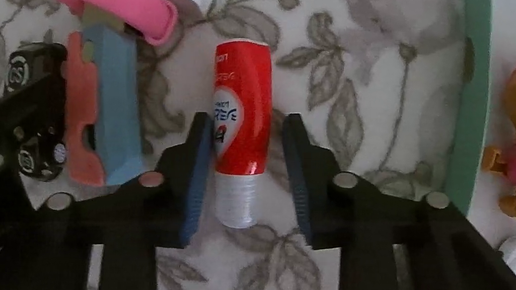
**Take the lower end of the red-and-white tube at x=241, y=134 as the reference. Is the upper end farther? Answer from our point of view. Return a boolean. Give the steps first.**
Ends: upper x=245, y=39; lower x=237, y=227
Axis, lower to upper (right, down, forward): x=0.04, y=-0.97, z=-0.23
Result: false

